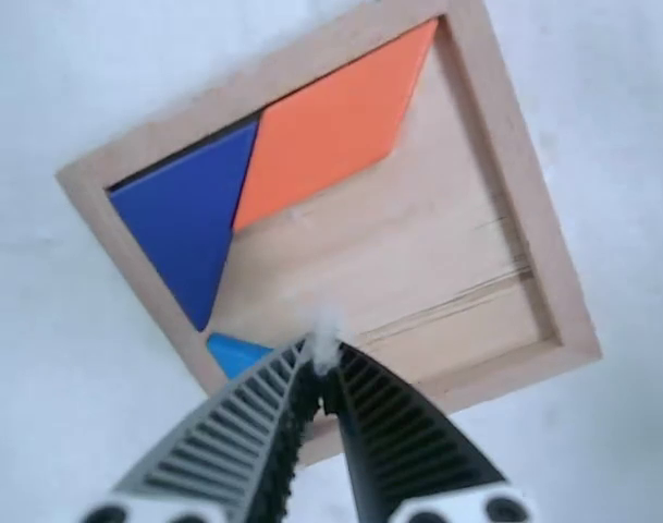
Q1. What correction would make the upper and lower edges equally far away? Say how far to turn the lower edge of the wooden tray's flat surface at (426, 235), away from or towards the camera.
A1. Turn it towards the camera by 23 degrees.

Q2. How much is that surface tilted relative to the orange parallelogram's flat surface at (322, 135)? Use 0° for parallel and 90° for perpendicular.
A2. 3 degrees.

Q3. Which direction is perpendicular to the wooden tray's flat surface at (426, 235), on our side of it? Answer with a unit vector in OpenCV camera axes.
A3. x=-0.03, y=0.43, z=-0.90

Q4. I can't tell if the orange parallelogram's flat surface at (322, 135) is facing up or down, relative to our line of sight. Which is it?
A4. Down.

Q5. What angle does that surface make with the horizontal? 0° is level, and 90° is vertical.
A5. 2 degrees.

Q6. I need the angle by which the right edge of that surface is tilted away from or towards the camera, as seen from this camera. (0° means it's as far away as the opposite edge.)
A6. 0 degrees.

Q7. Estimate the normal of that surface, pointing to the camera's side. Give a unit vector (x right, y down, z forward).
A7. x=0.01, y=0.43, z=-0.90

